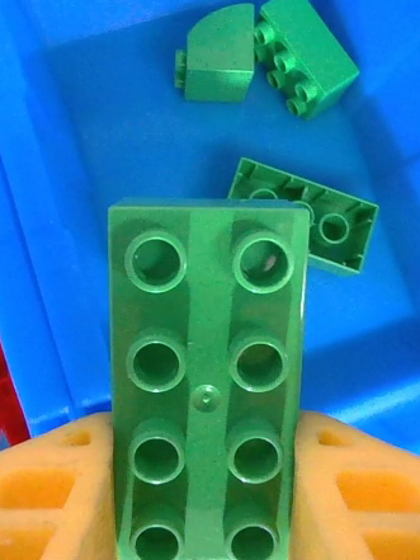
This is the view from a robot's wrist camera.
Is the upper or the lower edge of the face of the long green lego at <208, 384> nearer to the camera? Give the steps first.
Normal (right, down, forward): (0.00, 0.16, -0.99)
Result: The upper edge.
